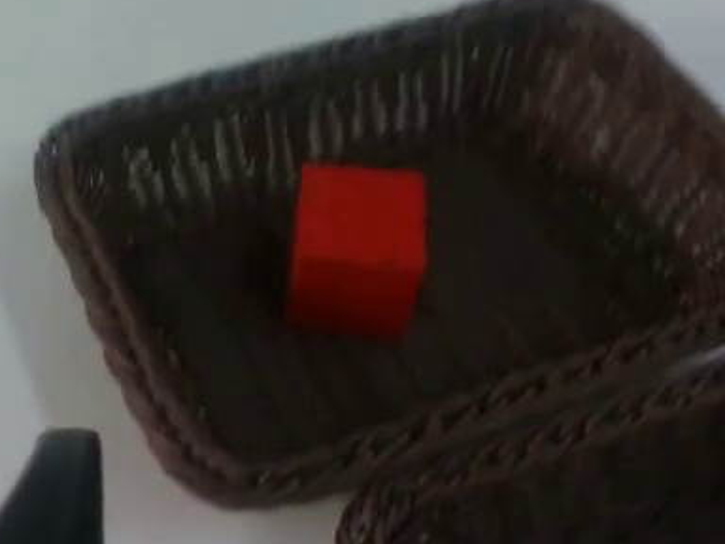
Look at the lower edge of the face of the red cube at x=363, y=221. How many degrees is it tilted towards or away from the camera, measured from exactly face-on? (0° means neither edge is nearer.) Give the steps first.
Normal (right, down, forward): (0.16, -0.57, -0.81)
Result: towards by 38 degrees
